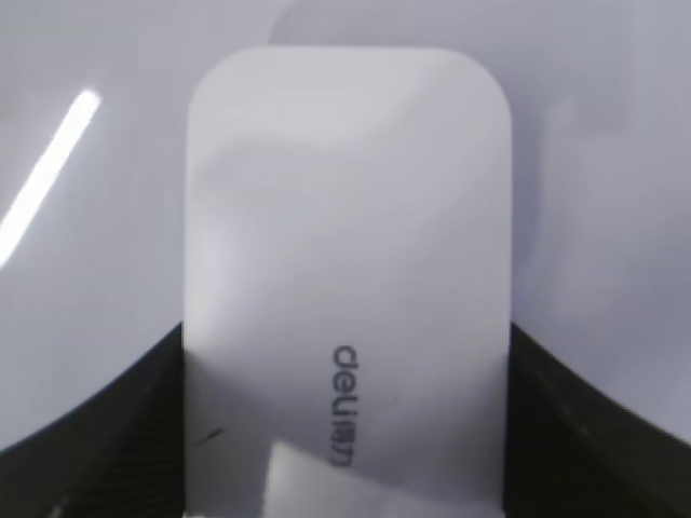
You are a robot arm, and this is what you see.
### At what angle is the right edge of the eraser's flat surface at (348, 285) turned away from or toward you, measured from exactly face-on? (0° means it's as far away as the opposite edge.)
0°

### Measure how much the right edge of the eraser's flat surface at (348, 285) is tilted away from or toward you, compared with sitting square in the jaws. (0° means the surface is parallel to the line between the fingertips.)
1° toward me

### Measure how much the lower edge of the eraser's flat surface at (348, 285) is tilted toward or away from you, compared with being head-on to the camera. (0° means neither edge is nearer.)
7° away from me

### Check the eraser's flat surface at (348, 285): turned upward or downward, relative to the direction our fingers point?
upward

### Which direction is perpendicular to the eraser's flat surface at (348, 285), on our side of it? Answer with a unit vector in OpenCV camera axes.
[0.00, 0.07, -1.00]

